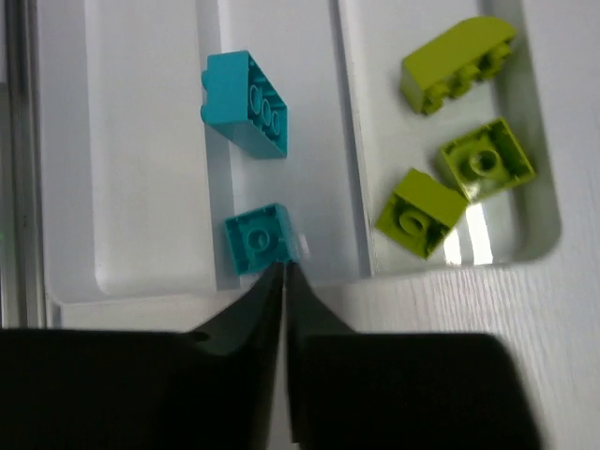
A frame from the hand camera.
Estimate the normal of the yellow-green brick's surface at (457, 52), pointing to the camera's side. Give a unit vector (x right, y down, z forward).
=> [-0.26, -0.08, -0.96]
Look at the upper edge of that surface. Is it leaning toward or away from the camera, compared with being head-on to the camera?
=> away from the camera
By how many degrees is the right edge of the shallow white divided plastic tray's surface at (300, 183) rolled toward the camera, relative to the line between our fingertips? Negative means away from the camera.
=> 13
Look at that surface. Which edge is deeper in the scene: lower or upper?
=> the upper edge
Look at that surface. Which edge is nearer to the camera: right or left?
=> the right edge
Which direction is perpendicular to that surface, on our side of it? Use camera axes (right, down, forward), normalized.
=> [-0.23, -0.08, -0.97]
